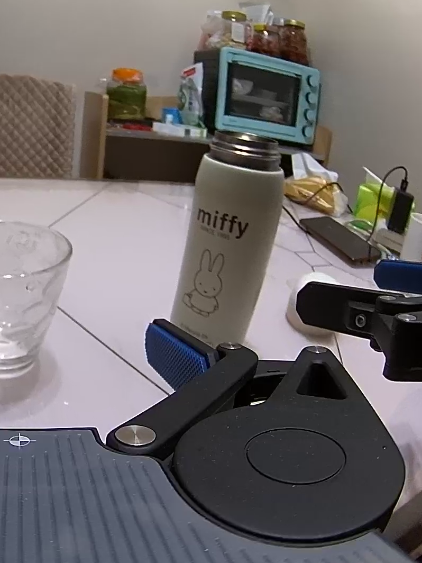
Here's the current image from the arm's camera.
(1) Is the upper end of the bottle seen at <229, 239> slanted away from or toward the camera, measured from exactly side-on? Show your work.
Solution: Ends: upper <243, 133>; lower <206, 344>
Axis, lower to upper (right, down, forward): [0.18, -0.90, -0.40]
Result: Toward.
